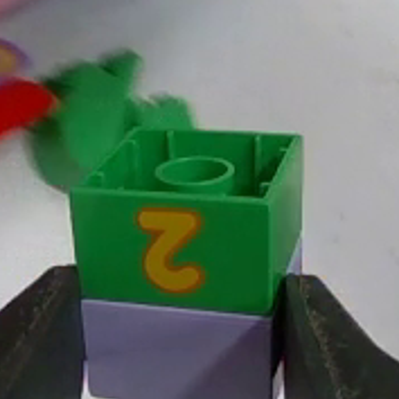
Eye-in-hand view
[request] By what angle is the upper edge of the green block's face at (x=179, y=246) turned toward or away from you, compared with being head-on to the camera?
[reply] Toward by 27°
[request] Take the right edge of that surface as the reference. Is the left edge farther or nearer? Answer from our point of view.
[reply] Farther
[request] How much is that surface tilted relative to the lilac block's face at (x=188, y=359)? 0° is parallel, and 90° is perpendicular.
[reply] 1°
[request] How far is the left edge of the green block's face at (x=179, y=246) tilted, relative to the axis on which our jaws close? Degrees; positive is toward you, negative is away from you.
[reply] -13
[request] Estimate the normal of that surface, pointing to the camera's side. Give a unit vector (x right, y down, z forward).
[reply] x=-0.24, y=0.39, z=-0.89
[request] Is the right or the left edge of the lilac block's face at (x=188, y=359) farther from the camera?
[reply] Left
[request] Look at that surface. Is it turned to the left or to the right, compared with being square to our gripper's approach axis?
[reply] Left
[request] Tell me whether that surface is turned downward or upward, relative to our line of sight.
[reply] Down
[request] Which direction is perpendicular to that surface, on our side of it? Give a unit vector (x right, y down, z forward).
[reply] x=-0.25, y=0.40, z=-0.88
